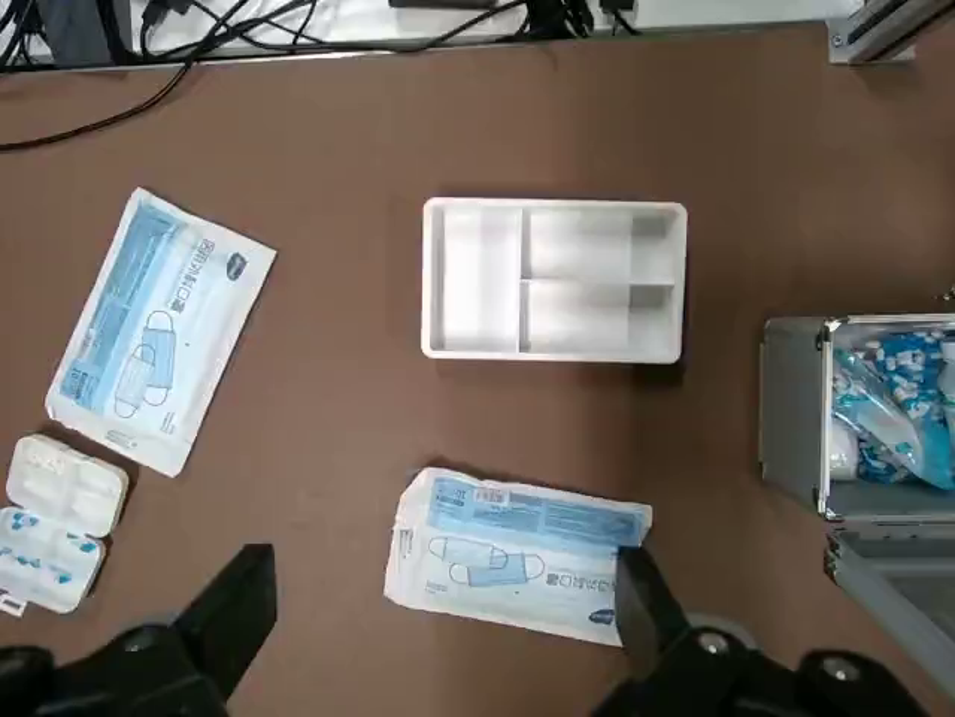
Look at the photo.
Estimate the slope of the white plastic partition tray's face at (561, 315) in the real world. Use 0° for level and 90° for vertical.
1 degree.
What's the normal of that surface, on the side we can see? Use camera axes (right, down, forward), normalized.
x=-0.03, y=0.06, z=-1.00
